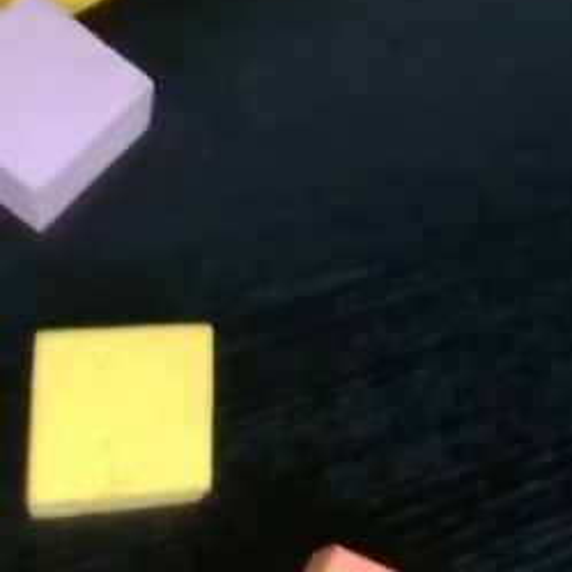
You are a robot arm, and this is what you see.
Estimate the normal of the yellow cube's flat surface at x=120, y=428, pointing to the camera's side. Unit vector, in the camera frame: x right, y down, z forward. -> (0.08, -0.16, -0.98)
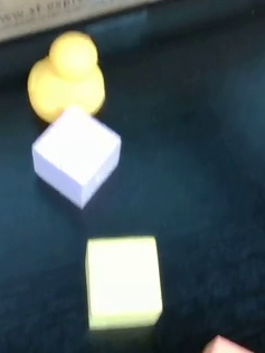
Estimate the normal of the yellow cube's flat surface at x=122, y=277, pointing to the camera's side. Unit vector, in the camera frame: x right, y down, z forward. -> (0.05, -0.31, -0.95)
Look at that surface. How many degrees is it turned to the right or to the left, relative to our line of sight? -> 2 degrees right
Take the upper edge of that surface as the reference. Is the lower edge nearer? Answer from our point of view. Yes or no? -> Yes
